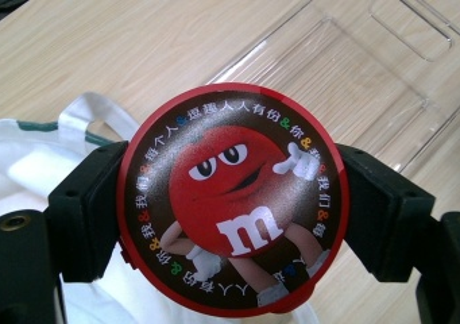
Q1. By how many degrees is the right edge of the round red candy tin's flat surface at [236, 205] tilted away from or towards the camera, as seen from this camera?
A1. 6° away

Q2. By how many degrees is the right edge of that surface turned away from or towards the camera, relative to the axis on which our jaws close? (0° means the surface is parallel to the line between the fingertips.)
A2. 0°

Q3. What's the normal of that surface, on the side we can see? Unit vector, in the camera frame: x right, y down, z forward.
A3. (0.08, -0.06, -1.00)

